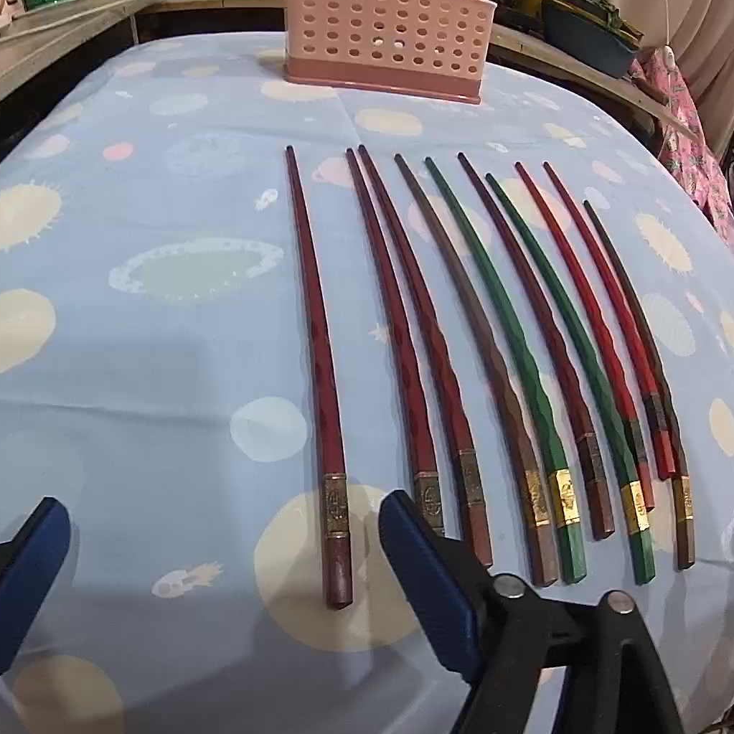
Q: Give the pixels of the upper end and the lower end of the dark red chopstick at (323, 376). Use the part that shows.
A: (288, 146) and (339, 608)
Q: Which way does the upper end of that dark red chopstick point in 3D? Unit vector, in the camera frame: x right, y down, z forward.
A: (-0.15, -0.83, 0.53)
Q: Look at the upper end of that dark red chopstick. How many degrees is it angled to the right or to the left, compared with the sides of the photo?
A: To the left by 6°.
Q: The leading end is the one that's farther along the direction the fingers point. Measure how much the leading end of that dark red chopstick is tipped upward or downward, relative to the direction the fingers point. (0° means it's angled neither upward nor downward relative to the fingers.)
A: Upward by 42°.
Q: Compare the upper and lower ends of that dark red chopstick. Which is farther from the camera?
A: The upper end.
